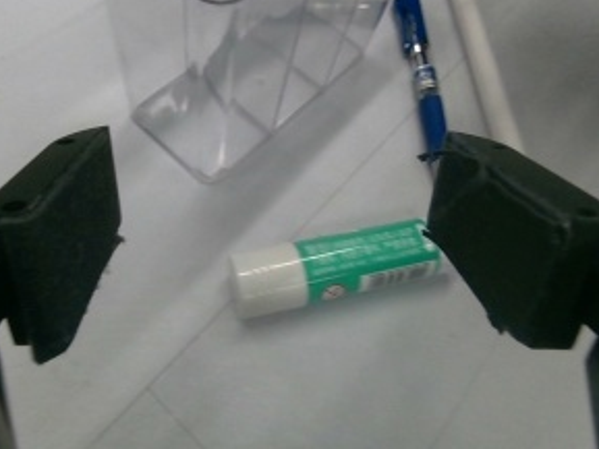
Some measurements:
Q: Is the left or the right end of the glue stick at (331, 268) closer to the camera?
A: Left.
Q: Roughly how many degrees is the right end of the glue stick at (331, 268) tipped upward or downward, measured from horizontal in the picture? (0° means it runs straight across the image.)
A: 12 deg up.
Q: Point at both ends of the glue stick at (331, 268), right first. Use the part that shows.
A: (438, 245) and (231, 288)
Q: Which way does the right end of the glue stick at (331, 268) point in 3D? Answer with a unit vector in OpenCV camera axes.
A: (0.94, -0.18, 0.29)
